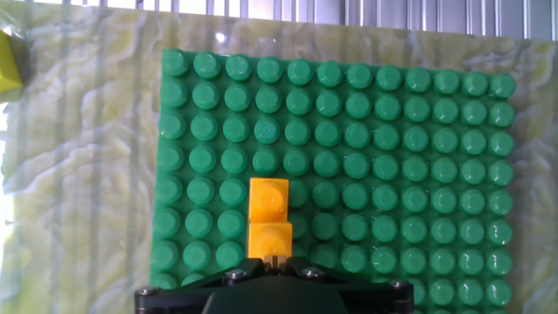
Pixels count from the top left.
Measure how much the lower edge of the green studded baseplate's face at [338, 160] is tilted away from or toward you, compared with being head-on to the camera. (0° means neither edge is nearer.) toward by 3 degrees
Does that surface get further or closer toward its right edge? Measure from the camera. further
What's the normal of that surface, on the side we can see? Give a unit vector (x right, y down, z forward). [0.10, -0.05, -0.99]
